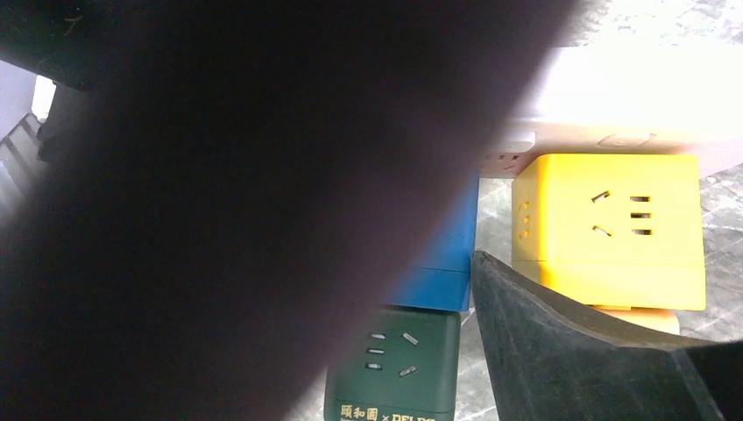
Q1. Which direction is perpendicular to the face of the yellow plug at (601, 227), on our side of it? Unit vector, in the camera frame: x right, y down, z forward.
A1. [-0.15, -0.19, -0.97]

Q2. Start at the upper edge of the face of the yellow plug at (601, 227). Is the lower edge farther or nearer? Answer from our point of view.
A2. nearer

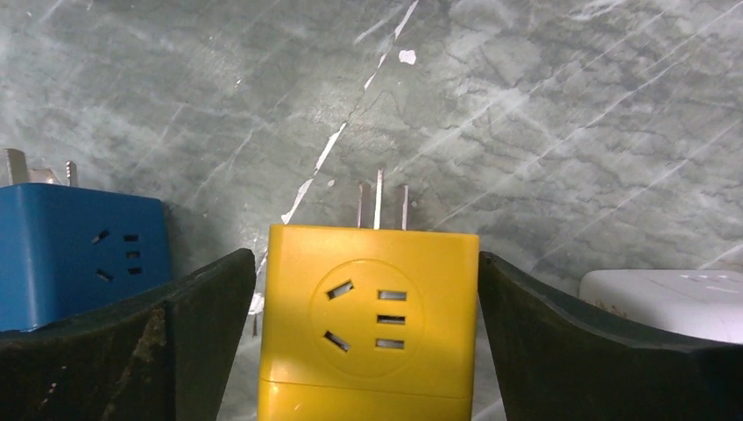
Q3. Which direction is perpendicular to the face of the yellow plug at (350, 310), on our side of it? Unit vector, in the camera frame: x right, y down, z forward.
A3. [-0.10, -0.06, -0.99]

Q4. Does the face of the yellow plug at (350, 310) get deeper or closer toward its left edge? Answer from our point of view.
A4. deeper

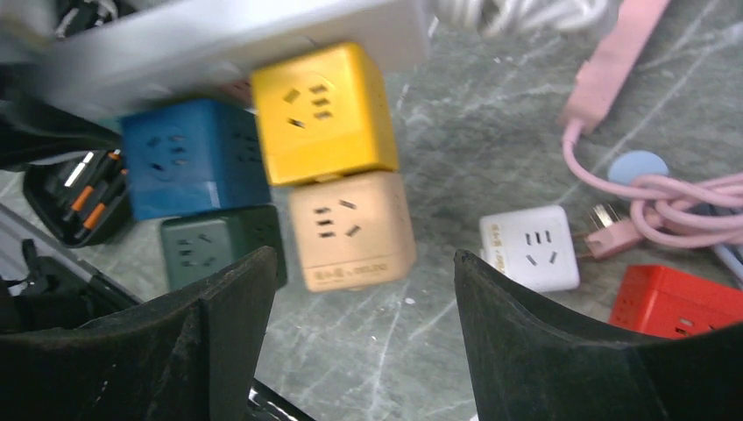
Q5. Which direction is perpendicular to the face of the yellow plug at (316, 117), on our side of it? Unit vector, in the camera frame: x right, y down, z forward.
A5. [-0.29, 0.06, -0.95]

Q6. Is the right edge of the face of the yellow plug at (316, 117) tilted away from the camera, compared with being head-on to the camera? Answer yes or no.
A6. no

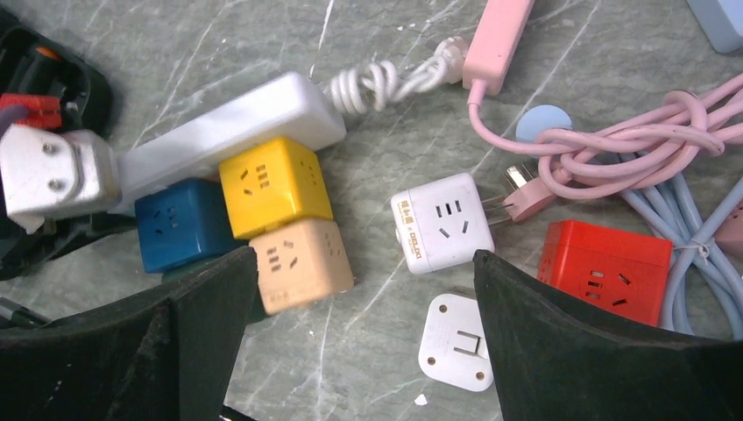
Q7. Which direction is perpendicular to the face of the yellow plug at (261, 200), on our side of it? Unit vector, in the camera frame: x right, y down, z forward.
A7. [-0.29, -0.05, -0.96]

